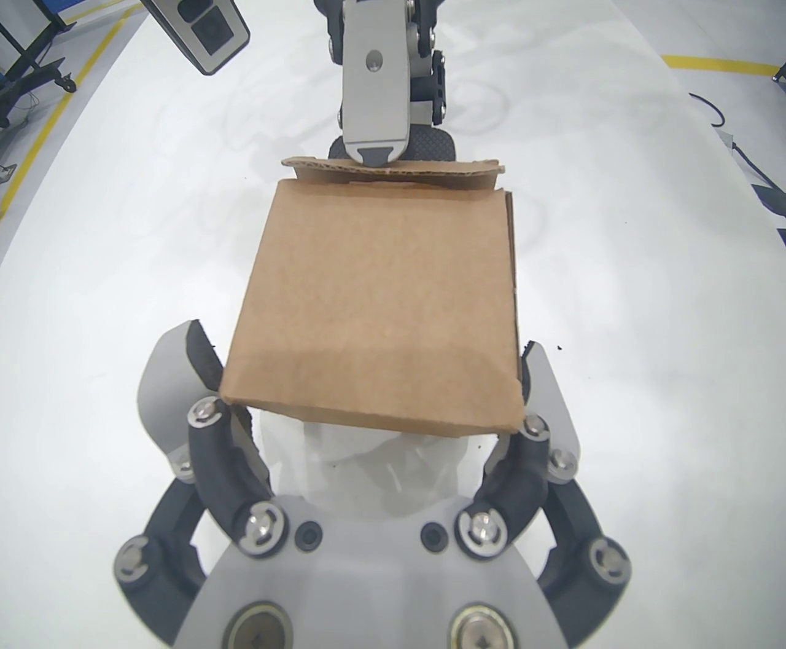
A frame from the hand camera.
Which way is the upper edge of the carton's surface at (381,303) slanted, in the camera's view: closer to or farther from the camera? Farther.
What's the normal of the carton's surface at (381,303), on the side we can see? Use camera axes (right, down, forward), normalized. [0.02, -0.41, -0.91]
